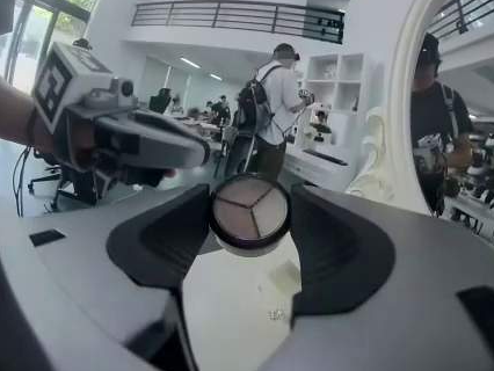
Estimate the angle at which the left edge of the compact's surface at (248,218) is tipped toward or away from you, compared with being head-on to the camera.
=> 4 deg toward me
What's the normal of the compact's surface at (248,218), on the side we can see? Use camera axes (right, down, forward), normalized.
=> [0.07, -0.11, -0.99]
